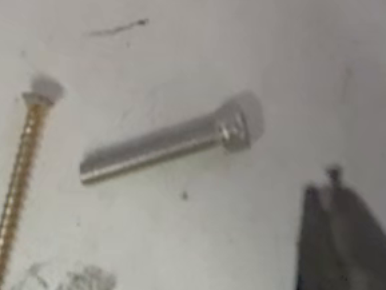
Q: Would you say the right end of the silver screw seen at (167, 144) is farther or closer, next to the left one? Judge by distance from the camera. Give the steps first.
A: Ends: right (254, 120); left (79, 169)
Axis, left to right (right, down, forward): (0.96, -0.25, -0.16)
Result: closer
